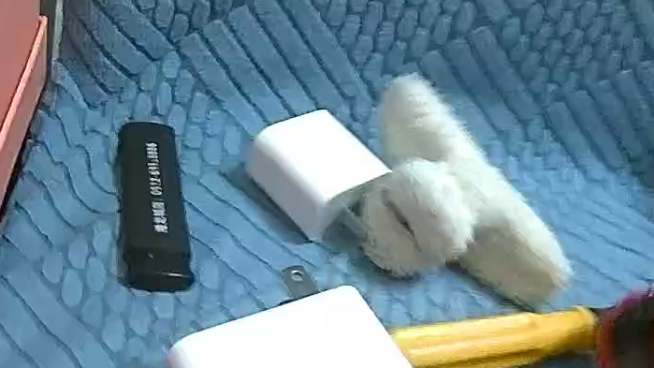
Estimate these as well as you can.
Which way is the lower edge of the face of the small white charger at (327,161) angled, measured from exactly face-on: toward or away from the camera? toward
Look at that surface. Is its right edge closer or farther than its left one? farther
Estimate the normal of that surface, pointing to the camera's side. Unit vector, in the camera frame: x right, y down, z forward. [0.23, -0.69, -0.69]
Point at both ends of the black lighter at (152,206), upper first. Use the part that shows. (148,119) and (158,293)
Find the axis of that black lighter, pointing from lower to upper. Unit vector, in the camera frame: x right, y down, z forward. [-0.20, -0.71, 0.67]
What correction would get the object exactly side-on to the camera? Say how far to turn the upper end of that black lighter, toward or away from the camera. turn it toward the camera by 44 degrees
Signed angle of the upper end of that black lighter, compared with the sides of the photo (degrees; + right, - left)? -3
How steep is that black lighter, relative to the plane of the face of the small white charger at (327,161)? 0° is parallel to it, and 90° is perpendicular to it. 1 degree
